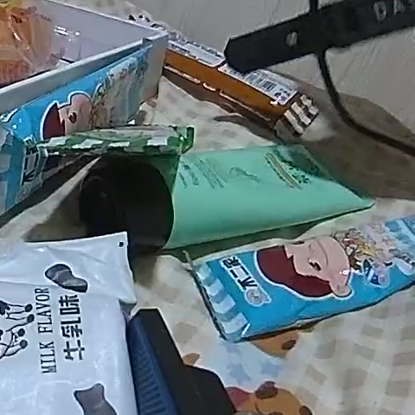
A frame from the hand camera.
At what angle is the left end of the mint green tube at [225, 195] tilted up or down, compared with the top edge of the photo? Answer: Down by 6°
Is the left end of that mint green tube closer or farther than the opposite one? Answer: Closer
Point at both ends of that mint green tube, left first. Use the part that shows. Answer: [79, 209] and [369, 181]
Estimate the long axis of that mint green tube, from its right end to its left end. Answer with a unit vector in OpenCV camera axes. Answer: (-0.75, 0.08, -0.65)
